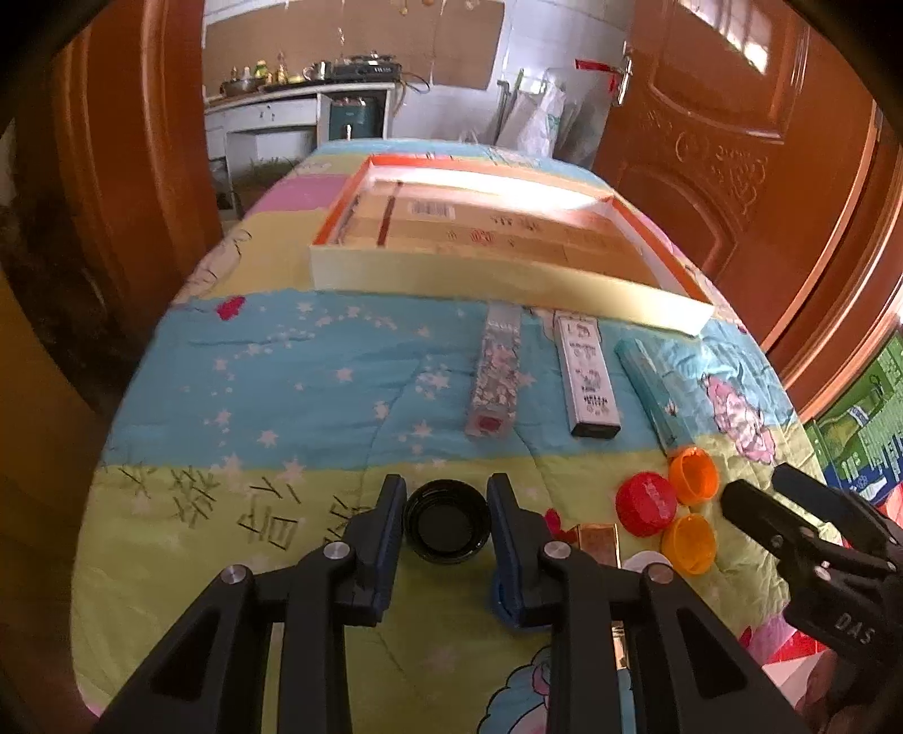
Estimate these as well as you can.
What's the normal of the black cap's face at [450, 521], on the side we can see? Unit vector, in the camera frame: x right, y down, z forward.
(-0.01, -0.43, -0.90)

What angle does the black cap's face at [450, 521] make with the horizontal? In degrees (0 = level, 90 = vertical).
18 degrees

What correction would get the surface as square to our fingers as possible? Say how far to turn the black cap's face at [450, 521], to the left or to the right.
turn it right by 3 degrees

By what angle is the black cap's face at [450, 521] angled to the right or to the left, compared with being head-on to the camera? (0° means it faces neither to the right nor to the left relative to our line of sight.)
left by 1 degree

